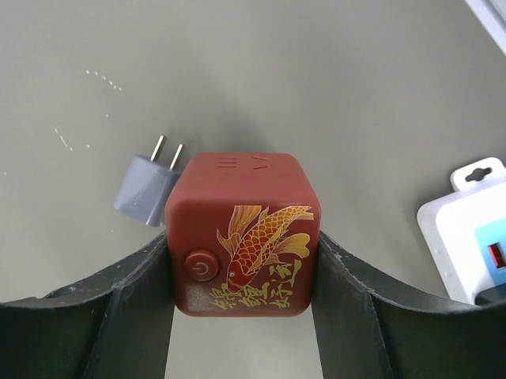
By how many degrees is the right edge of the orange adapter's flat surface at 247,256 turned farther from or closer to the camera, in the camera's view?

1 degree closer

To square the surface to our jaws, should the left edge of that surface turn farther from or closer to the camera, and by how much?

Turn it 1 degree closer to the camera

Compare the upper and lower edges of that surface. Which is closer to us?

Upper

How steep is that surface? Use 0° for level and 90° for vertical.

19 degrees

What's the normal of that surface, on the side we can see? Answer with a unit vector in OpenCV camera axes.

(0.00, 0.29, -0.96)

